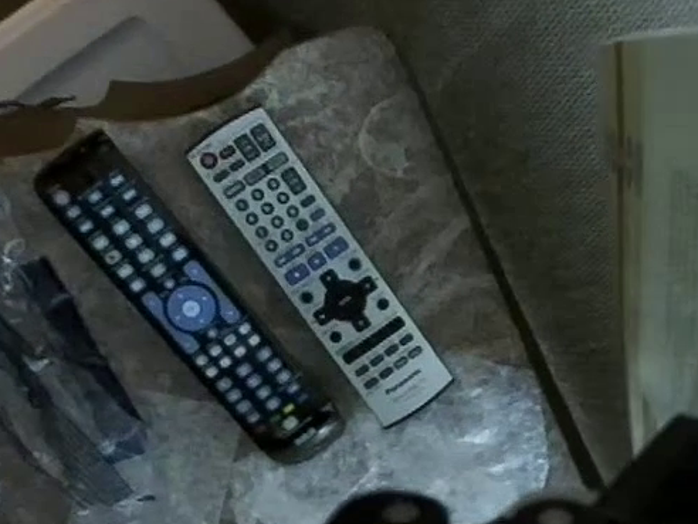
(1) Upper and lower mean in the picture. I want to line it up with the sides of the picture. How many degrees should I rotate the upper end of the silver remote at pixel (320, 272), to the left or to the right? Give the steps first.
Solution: Ends: upper (219, 128); lower (416, 409)
Result: turn it right by 35 deg
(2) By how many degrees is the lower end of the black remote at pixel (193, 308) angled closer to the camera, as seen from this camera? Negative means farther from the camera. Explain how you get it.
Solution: Ends: lower (313, 454); upper (63, 151)
Axis, upper to lower (right, down, forward): [0.59, 0.79, 0.16]
Result: -6
